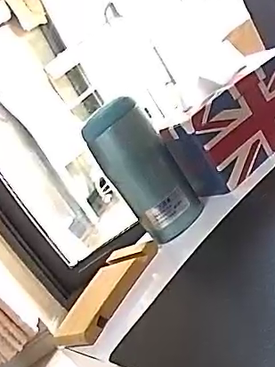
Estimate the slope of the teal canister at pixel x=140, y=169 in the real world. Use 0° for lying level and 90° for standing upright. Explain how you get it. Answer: Ends: upper x=99, y=108; lower x=184, y=230
Axis, lower to upper (right, down, forward): [-0.61, -0.77, -0.19]
Up: [-0.60, -0.78, -0.20]
Result: 89 deg.
